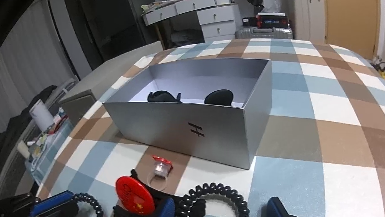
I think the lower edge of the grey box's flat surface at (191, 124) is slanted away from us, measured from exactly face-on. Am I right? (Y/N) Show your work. Normal (right, down, forward): [-0.50, 0.57, -0.65]
Result: Y
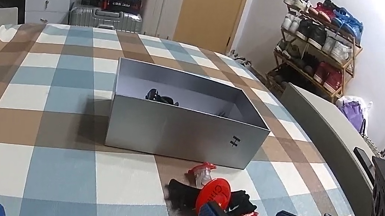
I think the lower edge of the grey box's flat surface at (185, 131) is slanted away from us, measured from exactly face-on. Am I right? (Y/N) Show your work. Normal (right, down, forward): [0.21, 0.54, -0.82]
Result: Y
